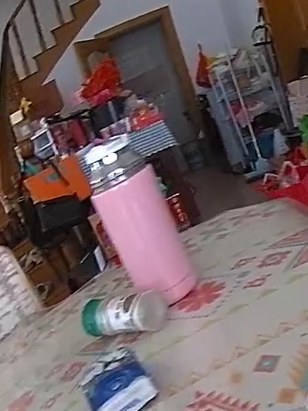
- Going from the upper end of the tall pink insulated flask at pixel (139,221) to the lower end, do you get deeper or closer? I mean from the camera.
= Deeper.
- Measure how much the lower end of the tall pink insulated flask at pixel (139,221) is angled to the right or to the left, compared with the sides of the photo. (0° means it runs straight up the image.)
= 23 deg right.
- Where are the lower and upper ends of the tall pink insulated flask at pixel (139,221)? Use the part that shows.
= (176,301) and (106,140)
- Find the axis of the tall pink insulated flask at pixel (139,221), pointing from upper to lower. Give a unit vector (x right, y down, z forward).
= [0.41, 0.90, 0.15]
